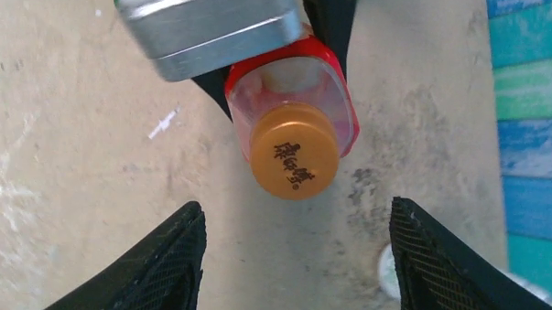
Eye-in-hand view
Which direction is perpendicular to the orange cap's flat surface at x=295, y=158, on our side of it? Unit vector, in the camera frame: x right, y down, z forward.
[0.03, 0.52, -0.85]

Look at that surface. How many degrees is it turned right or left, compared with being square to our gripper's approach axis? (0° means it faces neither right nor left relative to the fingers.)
Right by 5°.

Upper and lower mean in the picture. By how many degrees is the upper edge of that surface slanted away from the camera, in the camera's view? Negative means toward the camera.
-32

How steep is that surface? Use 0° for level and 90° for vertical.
40°.

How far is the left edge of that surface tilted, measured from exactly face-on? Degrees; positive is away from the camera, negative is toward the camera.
-5

